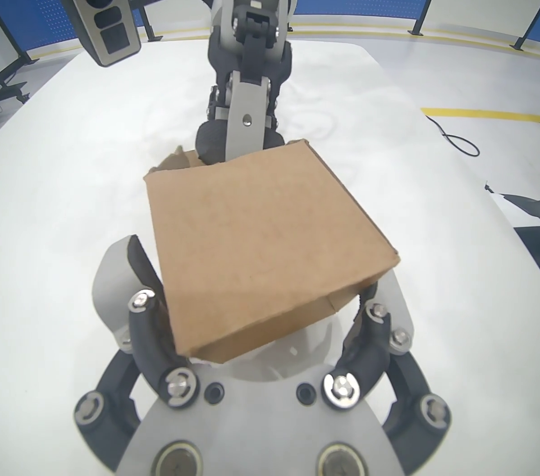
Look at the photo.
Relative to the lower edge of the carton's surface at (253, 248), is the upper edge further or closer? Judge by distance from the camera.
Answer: Further
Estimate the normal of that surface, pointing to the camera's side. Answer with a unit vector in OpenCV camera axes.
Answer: (0.01, -0.54, -0.84)
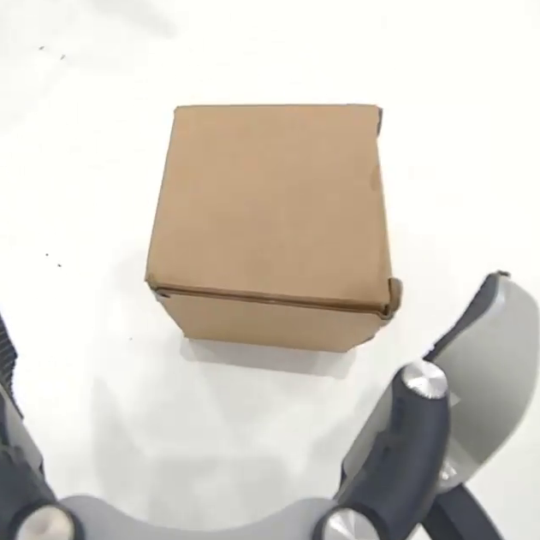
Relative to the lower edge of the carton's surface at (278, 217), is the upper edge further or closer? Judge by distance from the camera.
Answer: Further
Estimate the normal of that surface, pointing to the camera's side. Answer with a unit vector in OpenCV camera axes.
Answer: (0.00, -0.33, -0.94)
